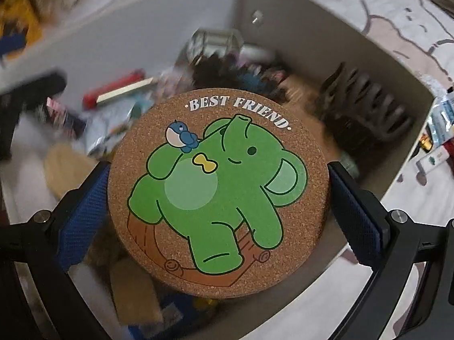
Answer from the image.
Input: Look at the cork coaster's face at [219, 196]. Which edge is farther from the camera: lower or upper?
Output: The upper edge.
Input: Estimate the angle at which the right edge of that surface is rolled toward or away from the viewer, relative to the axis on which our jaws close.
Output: Toward the viewer by 1°.
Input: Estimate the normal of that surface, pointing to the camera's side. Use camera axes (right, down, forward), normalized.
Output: x=0.01, y=-0.28, z=-0.96
